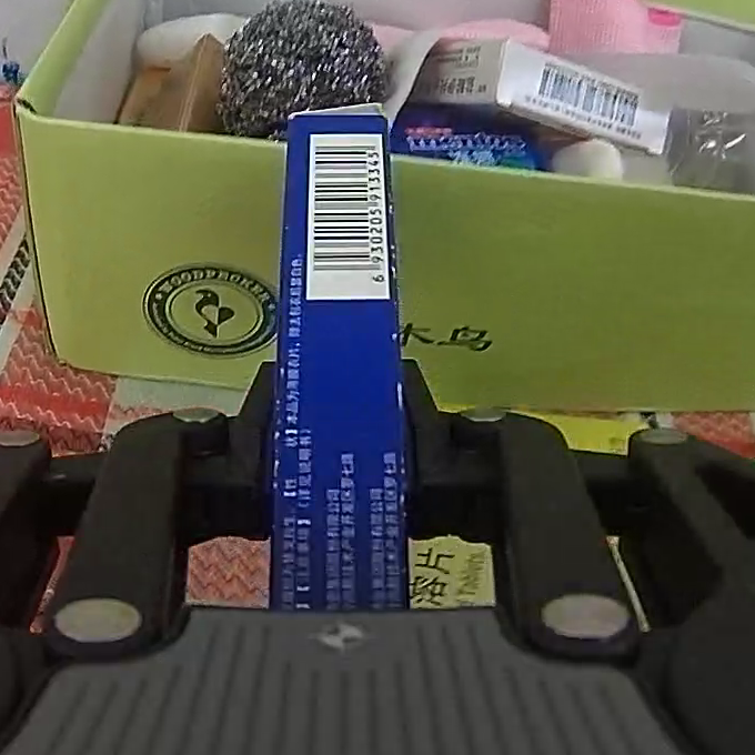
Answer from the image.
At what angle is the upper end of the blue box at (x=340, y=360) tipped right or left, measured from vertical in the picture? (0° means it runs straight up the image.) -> Right by 1°
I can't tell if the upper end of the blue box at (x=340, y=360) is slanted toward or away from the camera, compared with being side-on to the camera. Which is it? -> Away
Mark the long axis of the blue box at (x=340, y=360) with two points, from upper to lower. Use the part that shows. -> (x=343, y=108) and (x=337, y=610)
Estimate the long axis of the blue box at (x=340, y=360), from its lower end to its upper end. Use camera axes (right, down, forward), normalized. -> (-0.01, -0.89, 0.45)
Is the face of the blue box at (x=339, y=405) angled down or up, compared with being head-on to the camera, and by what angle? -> Up by 25°
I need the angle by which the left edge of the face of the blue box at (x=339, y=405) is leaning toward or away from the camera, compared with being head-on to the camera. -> Away by 2°
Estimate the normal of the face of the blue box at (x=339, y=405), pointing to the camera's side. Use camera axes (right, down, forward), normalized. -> (0.01, -0.45, -0.89)
